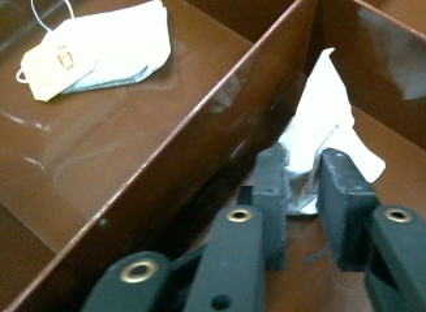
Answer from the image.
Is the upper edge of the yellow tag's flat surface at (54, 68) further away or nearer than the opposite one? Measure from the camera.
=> further away
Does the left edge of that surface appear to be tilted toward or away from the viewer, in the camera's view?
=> away from the viewer
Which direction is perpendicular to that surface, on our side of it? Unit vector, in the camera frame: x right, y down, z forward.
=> (-0.31, -0.20, -0.93)
